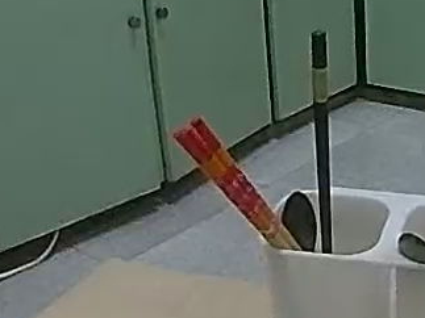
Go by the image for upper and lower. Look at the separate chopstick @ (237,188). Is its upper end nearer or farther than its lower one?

Nearer

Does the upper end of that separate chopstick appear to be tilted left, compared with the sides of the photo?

Yes

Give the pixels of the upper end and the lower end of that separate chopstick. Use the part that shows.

(184,122) and (292,253)

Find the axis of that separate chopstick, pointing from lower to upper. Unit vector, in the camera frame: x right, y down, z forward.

[-0.53, -0.65, -0.55]

